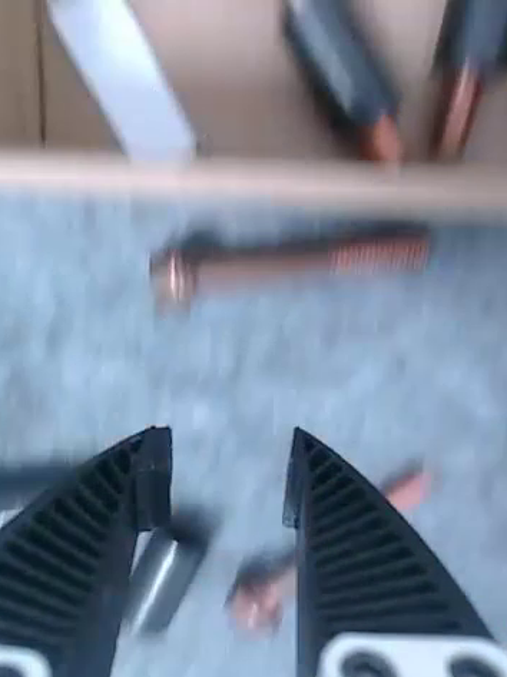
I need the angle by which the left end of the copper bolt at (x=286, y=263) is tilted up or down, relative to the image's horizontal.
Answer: 7° down
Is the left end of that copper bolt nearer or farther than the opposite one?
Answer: Nearer
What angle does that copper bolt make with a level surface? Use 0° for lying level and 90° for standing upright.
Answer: 8°
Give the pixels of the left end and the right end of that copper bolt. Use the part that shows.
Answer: (x=151, y=279) and (x=428, y=247)
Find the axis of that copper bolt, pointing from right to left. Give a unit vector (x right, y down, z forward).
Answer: (-0.99, 0.12, -0.10)
